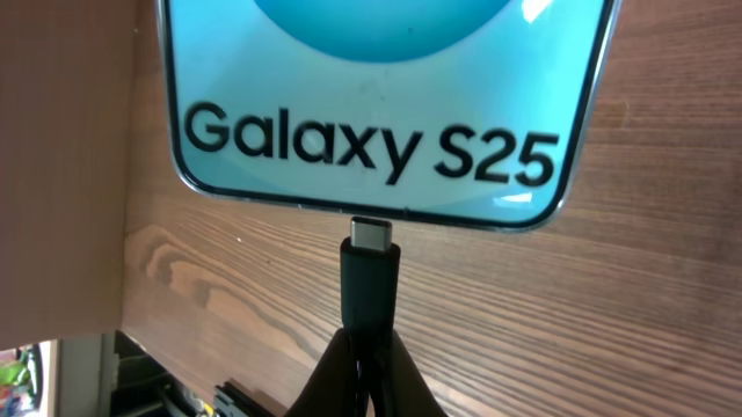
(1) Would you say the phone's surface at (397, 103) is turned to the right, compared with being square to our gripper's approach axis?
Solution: no
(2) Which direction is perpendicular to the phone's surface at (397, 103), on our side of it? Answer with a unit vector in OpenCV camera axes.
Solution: [-0.15, 0.27, -0.95]
